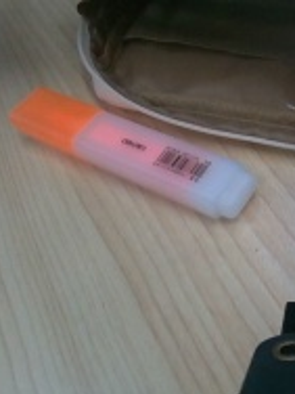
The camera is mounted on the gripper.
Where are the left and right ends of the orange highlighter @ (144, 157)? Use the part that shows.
(15, 103) and (249, 201)
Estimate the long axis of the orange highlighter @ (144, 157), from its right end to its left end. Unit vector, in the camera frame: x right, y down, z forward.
x=-0.71, y=-0.33, z=0.63
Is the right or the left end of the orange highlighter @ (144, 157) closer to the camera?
the right end
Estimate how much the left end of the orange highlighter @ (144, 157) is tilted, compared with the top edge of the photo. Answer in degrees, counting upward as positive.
23
